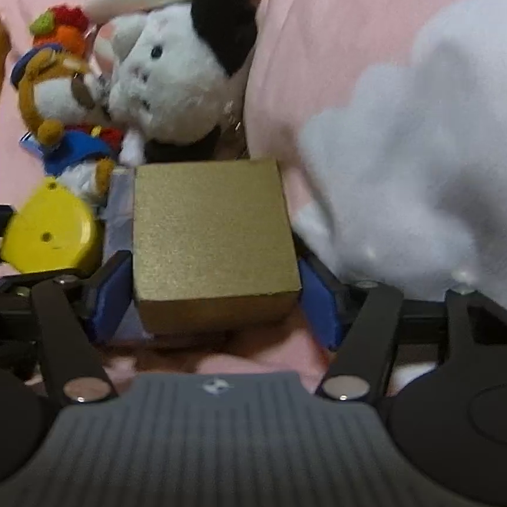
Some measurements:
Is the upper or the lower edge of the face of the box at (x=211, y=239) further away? Upper.
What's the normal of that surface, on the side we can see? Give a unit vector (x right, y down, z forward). (0.05, -0.45, -0.89)
